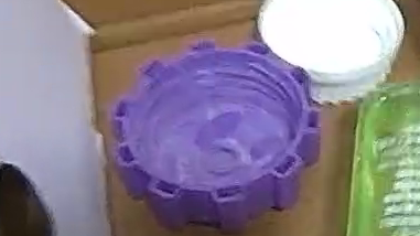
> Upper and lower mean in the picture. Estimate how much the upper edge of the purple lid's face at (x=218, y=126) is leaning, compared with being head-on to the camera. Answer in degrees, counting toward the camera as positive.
-36
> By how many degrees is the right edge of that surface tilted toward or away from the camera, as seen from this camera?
toward the camera by 7 deg
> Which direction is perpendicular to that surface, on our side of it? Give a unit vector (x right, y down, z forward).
(-0.11, -0.60, -0.79)
